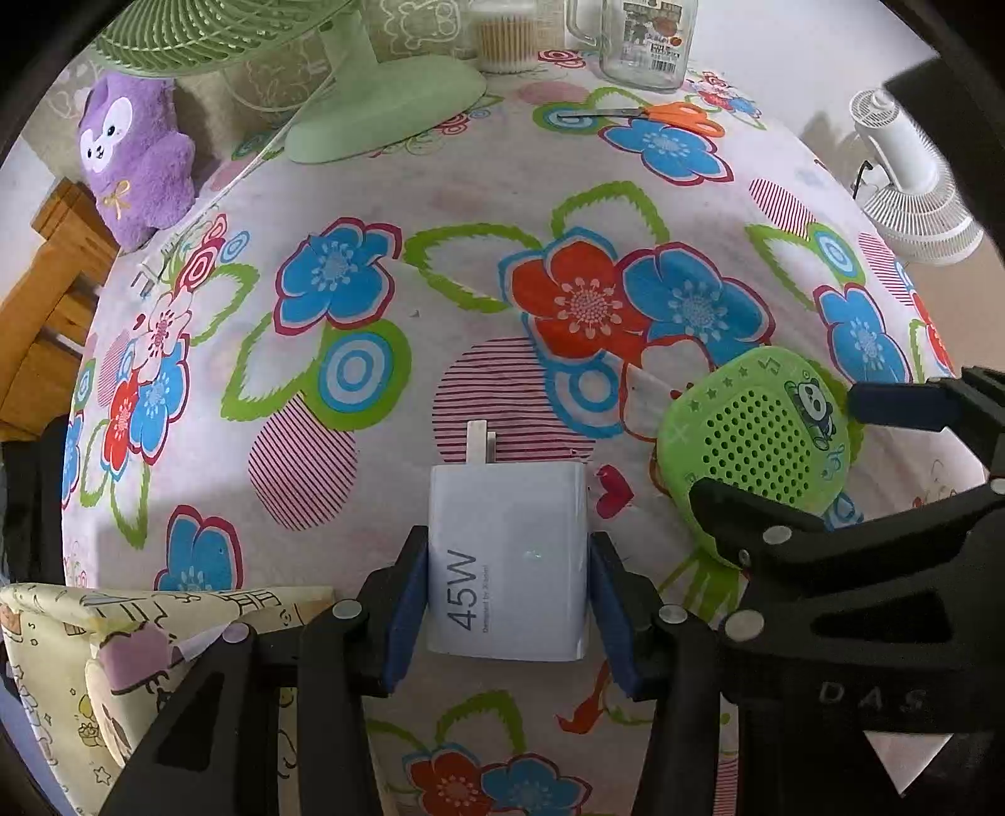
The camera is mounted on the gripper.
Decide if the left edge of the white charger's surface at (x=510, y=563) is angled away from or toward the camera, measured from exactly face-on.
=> away
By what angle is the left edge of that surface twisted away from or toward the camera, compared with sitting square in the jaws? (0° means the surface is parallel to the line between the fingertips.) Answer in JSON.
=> {"direction": "away", "degrees": 11}
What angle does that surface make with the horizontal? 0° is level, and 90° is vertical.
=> 6 deg
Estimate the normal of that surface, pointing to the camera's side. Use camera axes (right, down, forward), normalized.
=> (-0.18, -0.34, -0.92)
